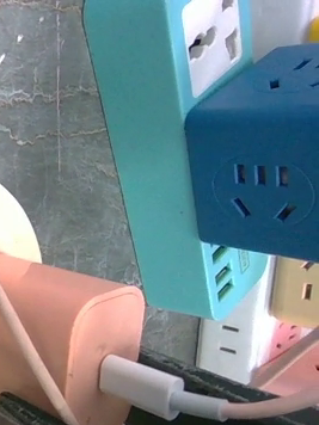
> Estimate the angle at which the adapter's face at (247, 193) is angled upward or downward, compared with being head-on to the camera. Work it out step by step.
Normal (right, down, forward): (-0.53, 0.49, -0.69)
Result: down by 32°
